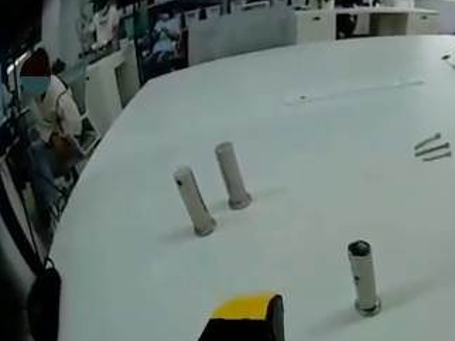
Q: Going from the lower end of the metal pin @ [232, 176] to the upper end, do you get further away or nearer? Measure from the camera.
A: Nearer
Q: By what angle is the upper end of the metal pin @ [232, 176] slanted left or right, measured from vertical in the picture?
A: Left by 17°
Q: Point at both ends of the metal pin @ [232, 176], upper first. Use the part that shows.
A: [222, 143] and [242, 208]
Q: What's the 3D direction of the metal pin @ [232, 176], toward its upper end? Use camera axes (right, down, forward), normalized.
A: [-0.28, -0.84, -0.46]
